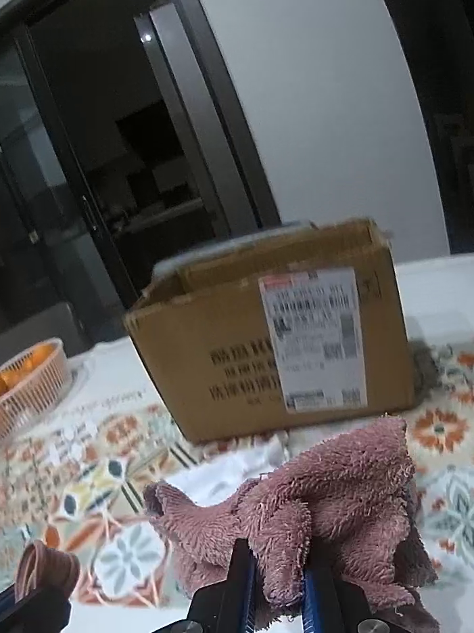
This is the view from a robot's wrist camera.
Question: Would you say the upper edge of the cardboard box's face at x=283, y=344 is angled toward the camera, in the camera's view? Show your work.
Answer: Normal (right, down, forward): [-0.19, 0.41, -0.89]
Result: yes

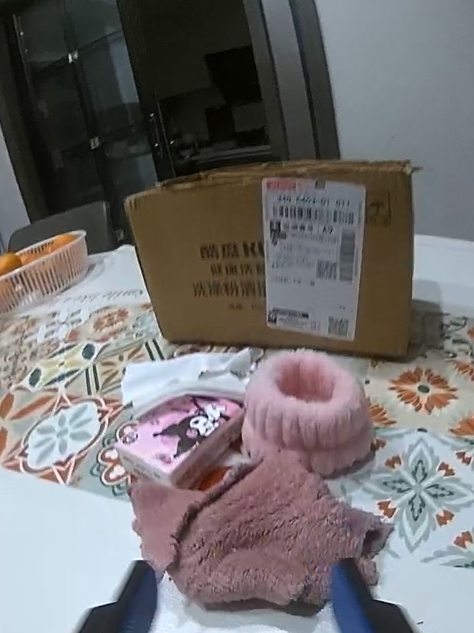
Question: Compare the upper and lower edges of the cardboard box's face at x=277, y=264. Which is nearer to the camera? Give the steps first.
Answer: Normal (right, down, forward): [-0.38, 0.45, -0.81]
Result: upper

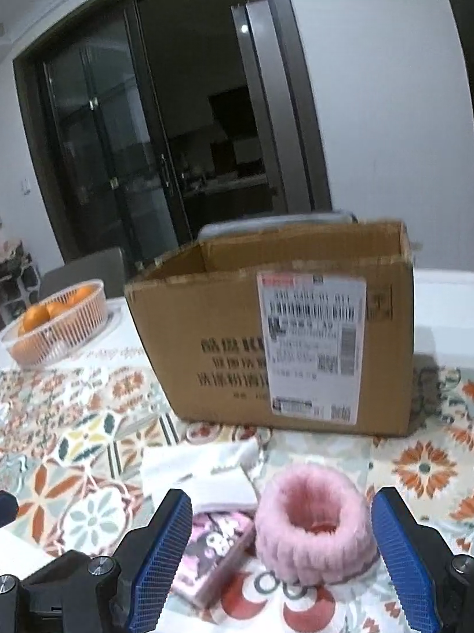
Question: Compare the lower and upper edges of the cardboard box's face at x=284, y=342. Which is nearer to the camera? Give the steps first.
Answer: Normal (right, down, forward): [-0.37, 0.46, -0.81]
Result: upper

